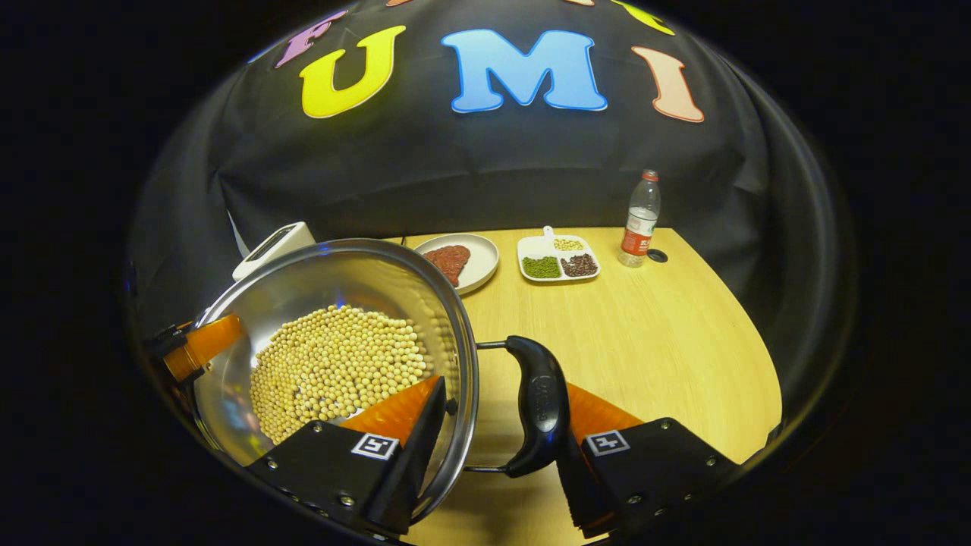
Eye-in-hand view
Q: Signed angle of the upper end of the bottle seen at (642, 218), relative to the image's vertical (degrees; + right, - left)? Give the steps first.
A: Ends: upper (649, 169); lower (629, 266)
Result: 12
